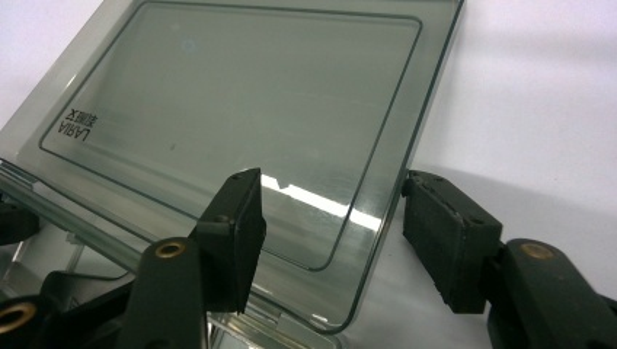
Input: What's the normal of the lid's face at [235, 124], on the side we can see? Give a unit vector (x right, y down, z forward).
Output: [-0.33, -0.25, -0.91]
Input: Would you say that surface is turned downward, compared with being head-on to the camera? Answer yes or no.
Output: No
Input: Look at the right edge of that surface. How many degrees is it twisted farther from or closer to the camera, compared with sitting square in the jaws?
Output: 20° closer
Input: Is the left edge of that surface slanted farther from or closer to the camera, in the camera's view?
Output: Farther
